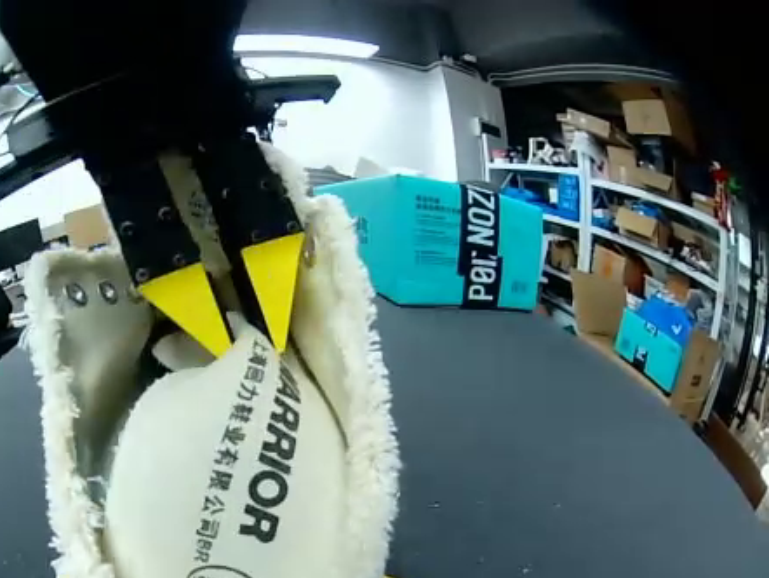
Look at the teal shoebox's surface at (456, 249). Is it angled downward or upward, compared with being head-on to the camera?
downward

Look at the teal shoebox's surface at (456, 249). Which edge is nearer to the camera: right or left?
the left edge

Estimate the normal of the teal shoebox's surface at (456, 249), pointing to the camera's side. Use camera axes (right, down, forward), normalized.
x=0.40, y=0.24, z=-0.89

